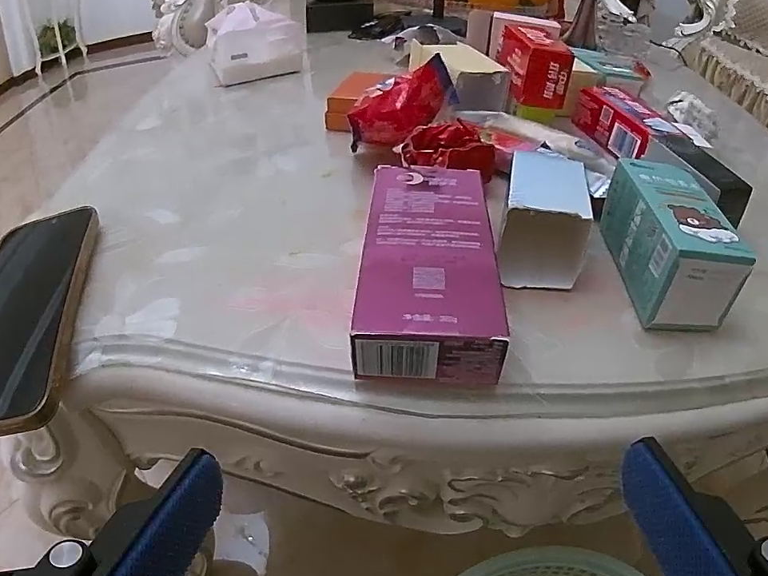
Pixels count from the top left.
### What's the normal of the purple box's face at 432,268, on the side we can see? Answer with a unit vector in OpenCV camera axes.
[-0.01, -0.74, -0.67]

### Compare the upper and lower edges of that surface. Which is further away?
upper

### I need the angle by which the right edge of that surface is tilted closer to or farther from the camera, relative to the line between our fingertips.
2 degrees farther

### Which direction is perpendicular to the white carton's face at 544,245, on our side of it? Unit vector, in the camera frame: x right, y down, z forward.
[-0.13, 0.56, -0.82]

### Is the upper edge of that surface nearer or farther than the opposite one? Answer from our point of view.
nearer

